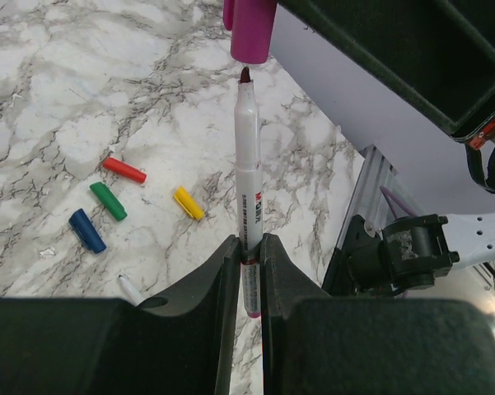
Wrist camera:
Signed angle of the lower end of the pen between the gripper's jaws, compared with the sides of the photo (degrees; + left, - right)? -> -1
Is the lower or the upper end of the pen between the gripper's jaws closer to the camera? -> upper
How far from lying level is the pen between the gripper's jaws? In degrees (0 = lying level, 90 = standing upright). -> 47 degrees
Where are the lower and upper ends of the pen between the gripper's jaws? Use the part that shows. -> (251, 317) and (246, 67)
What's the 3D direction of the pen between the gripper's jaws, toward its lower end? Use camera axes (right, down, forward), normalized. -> x=0.02, y=0.81, z=0.58
